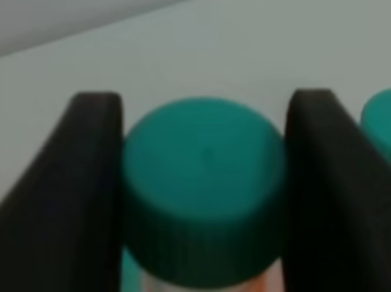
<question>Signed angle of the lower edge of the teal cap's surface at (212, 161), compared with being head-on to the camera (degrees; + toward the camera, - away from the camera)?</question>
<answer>49</answer>
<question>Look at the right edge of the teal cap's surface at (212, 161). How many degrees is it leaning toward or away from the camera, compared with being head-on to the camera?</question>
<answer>Away by 5°.</answer>
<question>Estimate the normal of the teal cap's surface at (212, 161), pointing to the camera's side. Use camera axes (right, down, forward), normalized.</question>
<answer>(0.05, -0.76, -0.64)</answer>
